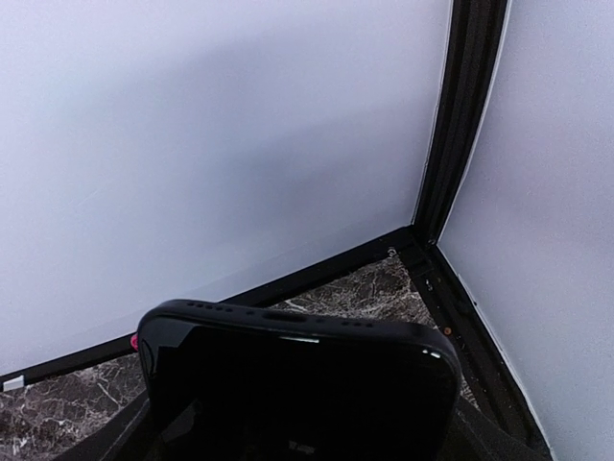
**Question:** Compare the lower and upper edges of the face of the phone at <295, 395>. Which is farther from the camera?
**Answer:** Lower.

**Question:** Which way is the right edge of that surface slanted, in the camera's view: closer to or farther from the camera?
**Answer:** Closer.

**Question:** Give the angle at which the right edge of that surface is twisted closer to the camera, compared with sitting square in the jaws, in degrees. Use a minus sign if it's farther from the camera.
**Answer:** 10

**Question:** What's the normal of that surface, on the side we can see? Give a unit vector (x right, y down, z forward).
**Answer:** x=-0.16, y=0.17, z=-0.97

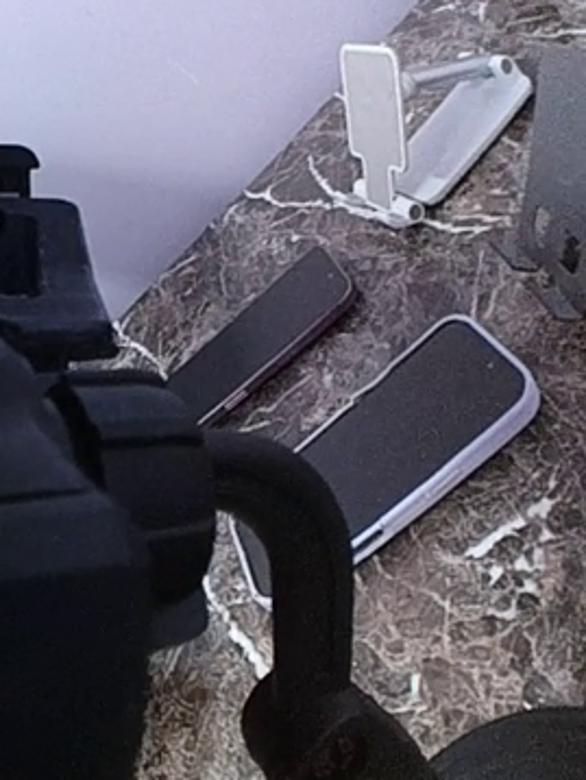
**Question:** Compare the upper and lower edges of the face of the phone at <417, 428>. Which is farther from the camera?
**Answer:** Upper.

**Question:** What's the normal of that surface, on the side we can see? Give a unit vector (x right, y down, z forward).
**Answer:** x=-0.56, y=-0.60, z=-0.57

